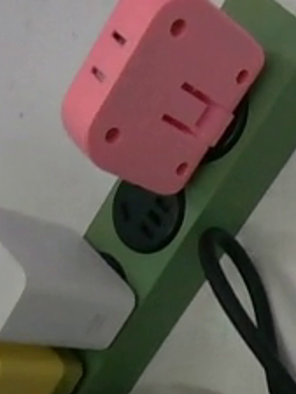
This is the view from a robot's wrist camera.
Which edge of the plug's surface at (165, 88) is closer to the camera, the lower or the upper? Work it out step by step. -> Normal (right, down, forward): [0.51, 0.53, -0.67]
Result: Upper
